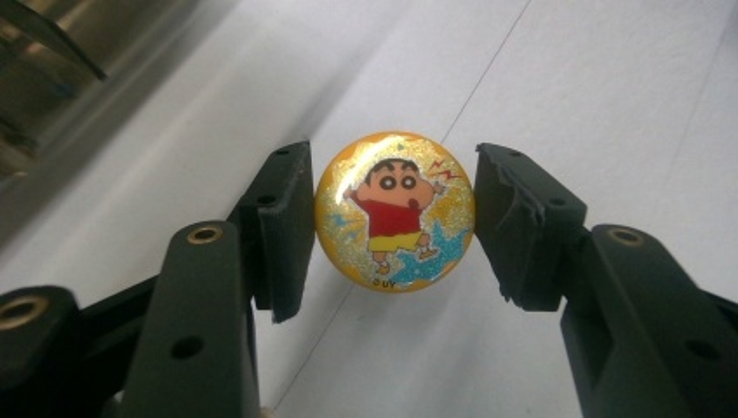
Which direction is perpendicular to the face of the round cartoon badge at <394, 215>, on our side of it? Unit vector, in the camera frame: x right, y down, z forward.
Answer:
[0.03, -0.09, -1.00]
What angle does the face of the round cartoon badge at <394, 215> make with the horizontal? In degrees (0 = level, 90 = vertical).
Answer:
12°
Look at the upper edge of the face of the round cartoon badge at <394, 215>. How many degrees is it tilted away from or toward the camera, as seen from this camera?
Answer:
4° away from the camera
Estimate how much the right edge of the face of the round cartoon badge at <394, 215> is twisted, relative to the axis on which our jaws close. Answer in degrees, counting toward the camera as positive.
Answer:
-2
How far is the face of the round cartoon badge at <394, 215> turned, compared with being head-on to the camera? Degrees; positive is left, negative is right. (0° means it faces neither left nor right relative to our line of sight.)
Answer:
-5
